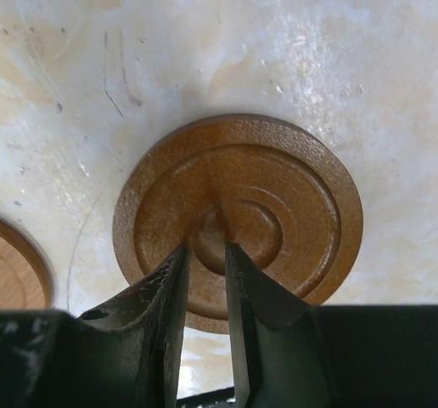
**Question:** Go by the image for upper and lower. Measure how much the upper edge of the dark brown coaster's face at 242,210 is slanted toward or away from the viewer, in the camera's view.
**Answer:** Toward the viewer by 26 deg.

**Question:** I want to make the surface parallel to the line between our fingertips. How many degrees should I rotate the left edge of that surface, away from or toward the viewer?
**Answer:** Turn it toward the viewer by 2 deg.

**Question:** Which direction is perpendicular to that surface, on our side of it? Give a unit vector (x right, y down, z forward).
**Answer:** [-0.02, 0.42, -0.91]

